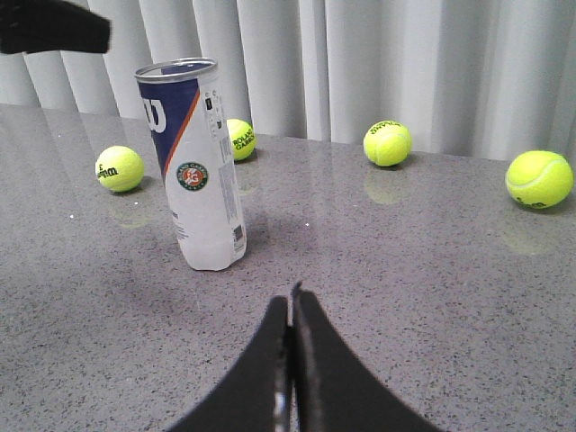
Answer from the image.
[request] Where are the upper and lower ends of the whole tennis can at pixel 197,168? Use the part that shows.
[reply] 173,60 and 218,270
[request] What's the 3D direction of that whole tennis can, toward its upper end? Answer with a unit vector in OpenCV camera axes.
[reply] x=-0.07, y=-0.82, z=-0.57
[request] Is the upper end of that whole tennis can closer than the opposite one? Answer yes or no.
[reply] yes
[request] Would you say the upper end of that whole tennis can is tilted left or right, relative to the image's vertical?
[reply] left
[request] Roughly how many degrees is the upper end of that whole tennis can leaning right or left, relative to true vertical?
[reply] 0°
